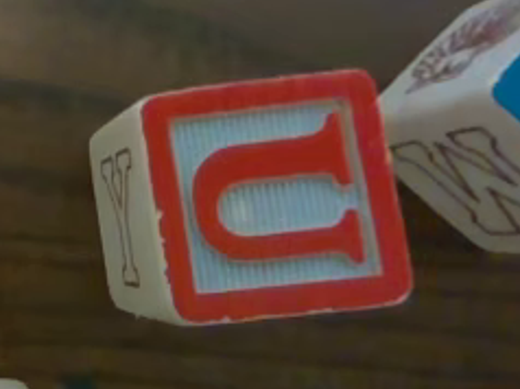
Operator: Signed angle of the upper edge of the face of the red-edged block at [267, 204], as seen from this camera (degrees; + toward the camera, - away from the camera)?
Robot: -5
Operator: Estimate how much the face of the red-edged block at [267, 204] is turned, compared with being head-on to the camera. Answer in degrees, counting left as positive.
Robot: -24
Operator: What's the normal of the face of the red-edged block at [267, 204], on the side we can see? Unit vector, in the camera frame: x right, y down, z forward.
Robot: [0.40, -0.09, -0.91]
